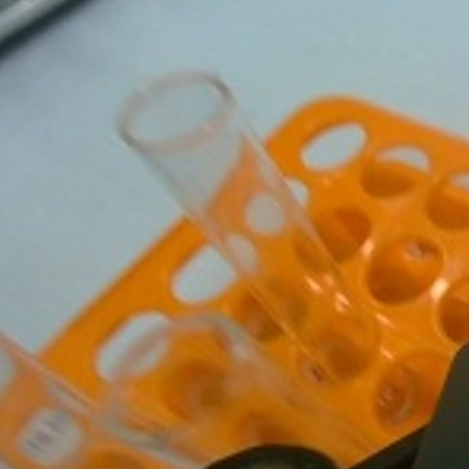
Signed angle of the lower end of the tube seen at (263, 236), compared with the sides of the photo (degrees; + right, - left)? 36
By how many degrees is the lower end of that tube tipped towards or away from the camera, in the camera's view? Away from the camera by 47 deg
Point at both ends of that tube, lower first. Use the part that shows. (361, 372) and (153, 83)
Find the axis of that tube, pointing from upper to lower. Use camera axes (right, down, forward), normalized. x=0.41, y=0.60, z=0.69
